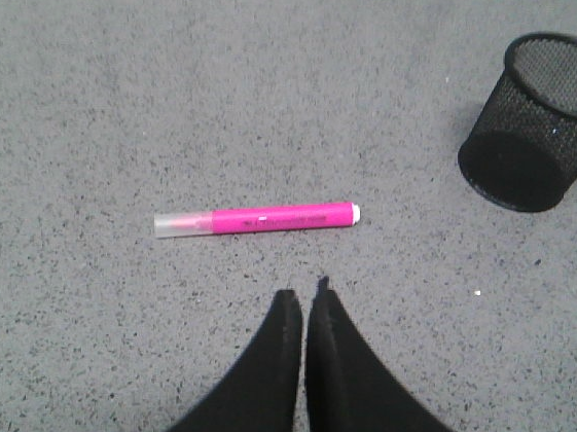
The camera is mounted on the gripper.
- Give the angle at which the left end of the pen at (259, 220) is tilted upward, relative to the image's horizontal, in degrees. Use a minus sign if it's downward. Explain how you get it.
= Ends: left (154, 226); right (359, 214)
Result: -3
